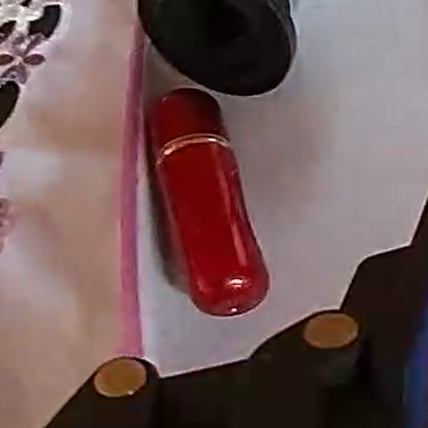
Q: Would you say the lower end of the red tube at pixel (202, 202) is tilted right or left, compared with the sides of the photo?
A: Right
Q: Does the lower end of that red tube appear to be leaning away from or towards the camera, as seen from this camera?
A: Towards
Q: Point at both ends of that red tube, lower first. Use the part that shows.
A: (230, 315) and (181, 88)
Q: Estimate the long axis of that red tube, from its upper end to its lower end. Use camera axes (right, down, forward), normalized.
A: [0.18, 0.89, -0.41]
